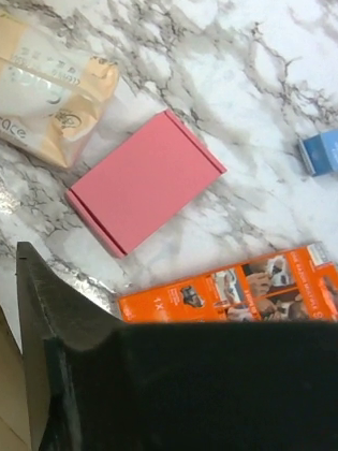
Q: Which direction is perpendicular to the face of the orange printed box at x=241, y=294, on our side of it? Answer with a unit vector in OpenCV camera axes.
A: x=0.30, y=-0.12, z=-0.95
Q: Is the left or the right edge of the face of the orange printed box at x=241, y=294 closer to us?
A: the left edge
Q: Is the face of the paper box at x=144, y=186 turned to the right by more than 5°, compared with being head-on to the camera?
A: yes
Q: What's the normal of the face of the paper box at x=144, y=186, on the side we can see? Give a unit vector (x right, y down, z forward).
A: x=0.31, y=-0.10, z=-0.95
